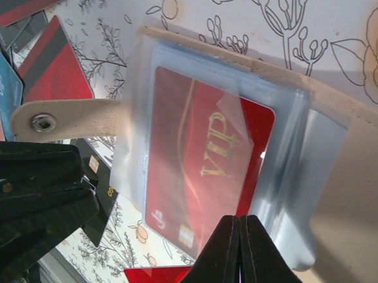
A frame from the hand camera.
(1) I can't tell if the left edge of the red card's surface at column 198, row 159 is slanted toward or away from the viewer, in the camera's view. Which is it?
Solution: Away
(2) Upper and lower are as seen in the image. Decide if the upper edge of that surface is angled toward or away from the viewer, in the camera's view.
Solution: Toward
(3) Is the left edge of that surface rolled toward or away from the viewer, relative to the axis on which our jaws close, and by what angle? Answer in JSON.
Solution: {"direction": "away", "degrees": 29}
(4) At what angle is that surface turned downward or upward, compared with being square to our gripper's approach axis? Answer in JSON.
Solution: {"direction": "up", "degrees": 8}
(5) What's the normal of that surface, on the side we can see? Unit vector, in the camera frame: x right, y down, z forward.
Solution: x=-0.65, y=0.30, z=-0.70
